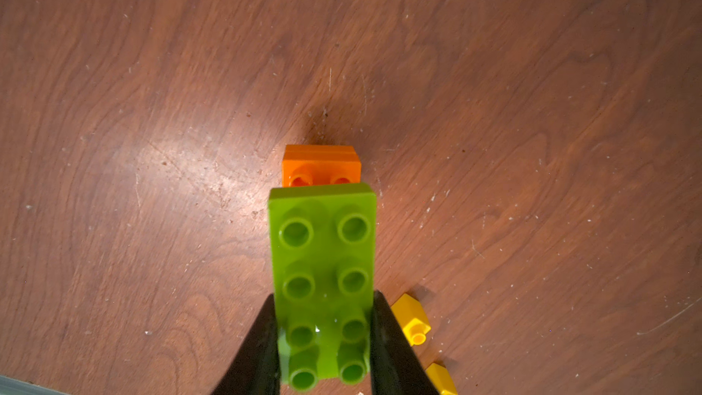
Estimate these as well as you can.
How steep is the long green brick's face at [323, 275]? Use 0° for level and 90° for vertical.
9 degrees.

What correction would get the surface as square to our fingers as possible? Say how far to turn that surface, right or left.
Turn it 5 degrees left.

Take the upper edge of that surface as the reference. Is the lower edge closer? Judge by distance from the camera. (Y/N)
N

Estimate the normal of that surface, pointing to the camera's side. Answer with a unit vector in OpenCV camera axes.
[0.16, 0.32, -0.93]

